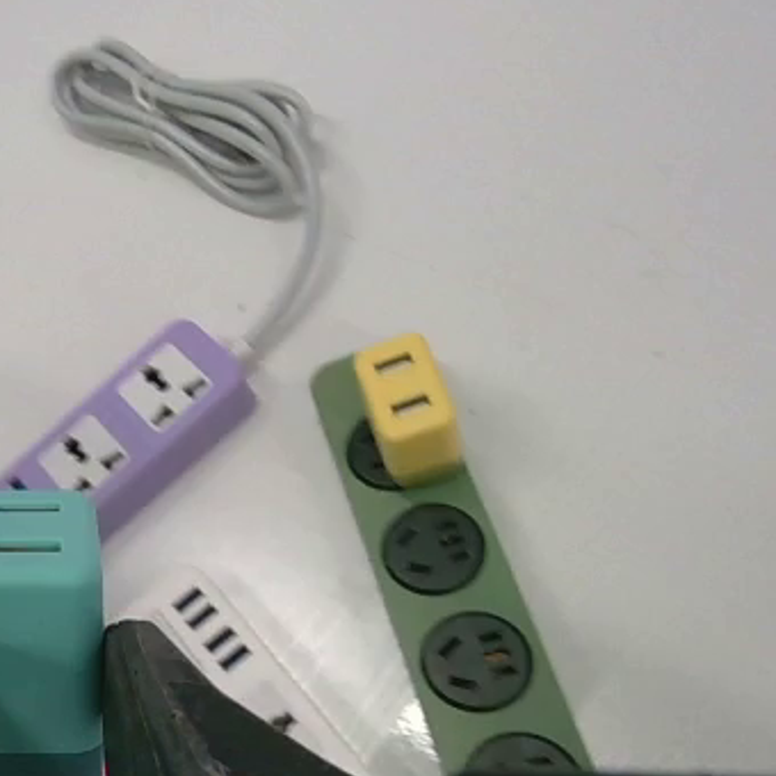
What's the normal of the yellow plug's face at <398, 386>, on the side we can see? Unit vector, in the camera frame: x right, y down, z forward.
(-0.17, -0.45, -0.88)

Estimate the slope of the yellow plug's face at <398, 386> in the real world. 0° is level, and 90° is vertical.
4°.

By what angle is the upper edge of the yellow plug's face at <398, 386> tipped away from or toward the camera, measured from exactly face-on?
Away by 27°.

